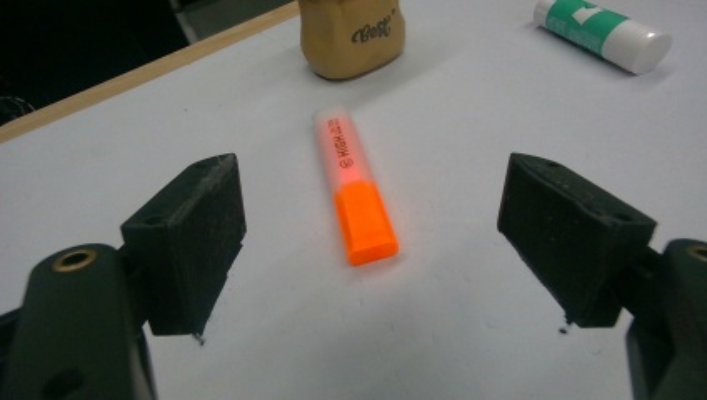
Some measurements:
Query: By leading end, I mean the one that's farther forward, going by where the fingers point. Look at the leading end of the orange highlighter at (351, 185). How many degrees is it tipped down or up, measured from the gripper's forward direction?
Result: up by 29°
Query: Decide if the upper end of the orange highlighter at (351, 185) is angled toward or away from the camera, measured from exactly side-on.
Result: away from the camera
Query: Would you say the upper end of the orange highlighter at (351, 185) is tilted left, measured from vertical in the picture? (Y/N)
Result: Y
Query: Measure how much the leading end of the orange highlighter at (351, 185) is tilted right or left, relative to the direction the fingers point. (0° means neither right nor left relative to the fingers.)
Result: left by 14°
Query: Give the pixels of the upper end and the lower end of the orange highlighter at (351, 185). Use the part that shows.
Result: (328, 109) and (375, 260)
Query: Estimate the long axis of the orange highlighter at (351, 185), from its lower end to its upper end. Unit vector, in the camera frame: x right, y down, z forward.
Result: [-0.22, -0.71, 0.67]
